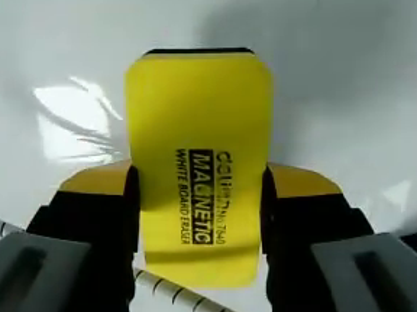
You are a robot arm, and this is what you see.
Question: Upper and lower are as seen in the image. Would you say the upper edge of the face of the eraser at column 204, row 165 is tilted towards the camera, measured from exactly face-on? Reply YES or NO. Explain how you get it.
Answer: Normal (right, down, forward): (-0.01, 0.40, -0.91)
Result: YES

